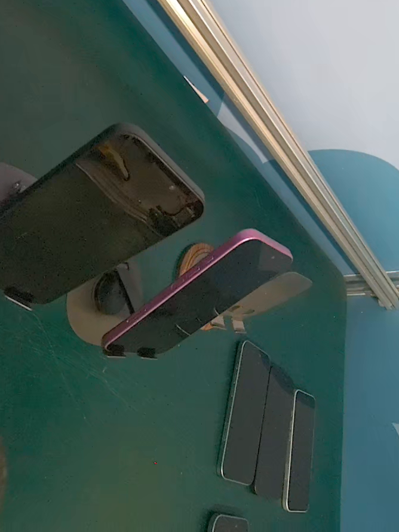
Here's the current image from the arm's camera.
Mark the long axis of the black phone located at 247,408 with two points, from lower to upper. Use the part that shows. 235,482 and 258,343
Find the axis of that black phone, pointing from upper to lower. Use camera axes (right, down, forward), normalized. x=-0.25, y=0.88, z=-0.41
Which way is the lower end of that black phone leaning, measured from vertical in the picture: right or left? Left
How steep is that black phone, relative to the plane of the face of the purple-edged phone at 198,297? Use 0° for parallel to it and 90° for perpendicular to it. 57°
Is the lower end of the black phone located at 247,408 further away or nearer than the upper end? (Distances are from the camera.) Nearer
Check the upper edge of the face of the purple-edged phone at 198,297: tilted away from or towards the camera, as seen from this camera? Towards
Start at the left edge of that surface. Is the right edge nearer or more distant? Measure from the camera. More distant
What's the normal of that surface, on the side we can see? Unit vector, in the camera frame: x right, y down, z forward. x=0.31, y=0.82, z=-0.48
